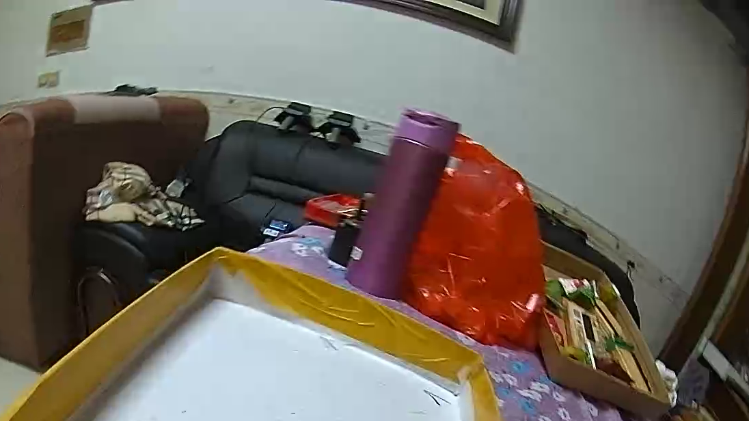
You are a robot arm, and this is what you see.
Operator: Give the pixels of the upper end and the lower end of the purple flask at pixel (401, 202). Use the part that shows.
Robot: (434, 113) and (365, 292)
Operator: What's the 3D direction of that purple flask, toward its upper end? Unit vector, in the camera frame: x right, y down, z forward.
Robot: x=0.36, y=-0.93, z=-0.02
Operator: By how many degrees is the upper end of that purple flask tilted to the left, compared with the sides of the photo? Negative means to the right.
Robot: -21
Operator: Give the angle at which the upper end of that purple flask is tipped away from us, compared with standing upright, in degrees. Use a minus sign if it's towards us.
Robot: 9
